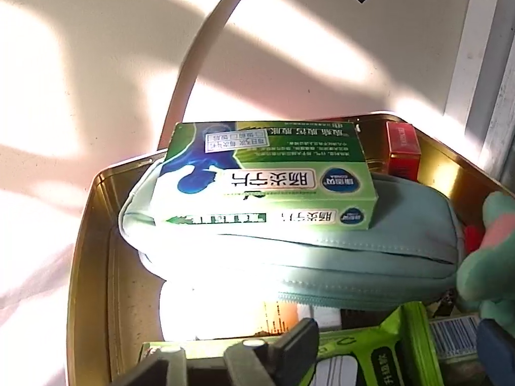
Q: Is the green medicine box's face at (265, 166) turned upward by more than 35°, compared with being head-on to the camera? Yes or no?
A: Yes
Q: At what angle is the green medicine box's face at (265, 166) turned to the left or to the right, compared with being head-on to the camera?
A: 1° left
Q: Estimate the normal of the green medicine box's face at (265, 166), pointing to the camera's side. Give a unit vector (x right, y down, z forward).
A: [-0.04, -0.74, -0.68]
